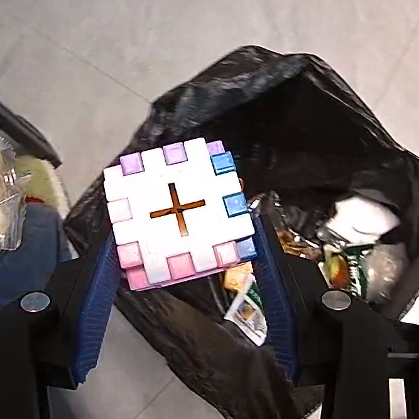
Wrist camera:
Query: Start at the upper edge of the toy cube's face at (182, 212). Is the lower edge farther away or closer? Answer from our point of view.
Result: Closer
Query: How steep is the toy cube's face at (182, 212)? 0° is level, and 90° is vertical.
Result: 19°
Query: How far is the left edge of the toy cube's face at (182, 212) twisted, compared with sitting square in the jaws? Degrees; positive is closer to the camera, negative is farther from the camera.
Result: 0
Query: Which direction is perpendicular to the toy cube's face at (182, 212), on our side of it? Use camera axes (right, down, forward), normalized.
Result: x=0.06, y=-0.16, z=-0.99
